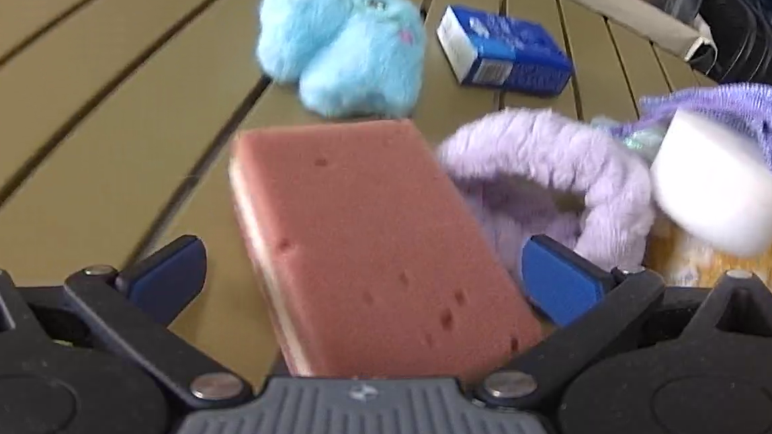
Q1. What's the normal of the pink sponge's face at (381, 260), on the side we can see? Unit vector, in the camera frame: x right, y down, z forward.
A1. x=0.26, y=-0.54, z=-0.80

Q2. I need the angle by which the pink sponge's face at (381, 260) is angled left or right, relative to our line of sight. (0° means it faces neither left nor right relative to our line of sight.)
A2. 17° right.

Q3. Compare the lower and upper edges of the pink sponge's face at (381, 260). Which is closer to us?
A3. Lower.

